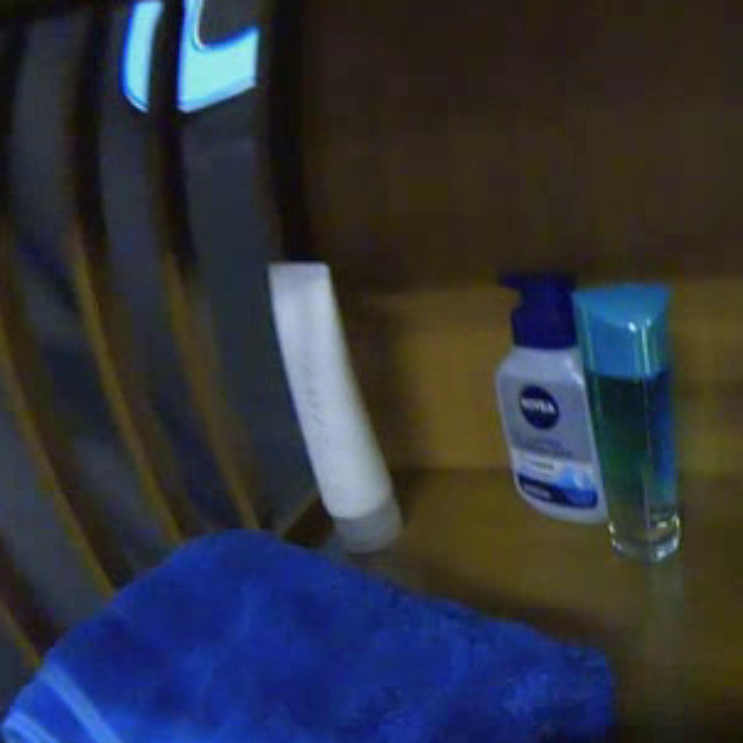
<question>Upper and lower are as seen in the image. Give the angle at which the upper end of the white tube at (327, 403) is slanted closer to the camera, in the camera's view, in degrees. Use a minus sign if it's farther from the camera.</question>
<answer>23</answer>
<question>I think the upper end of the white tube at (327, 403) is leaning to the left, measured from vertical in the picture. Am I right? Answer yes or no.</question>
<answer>Yes.</answer>
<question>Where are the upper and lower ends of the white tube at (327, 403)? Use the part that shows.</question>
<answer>(293, 256) and (378, 549)</answer>
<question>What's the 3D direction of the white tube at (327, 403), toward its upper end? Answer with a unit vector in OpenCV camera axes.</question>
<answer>[-0.24, -0.91, -0.35]</answer>
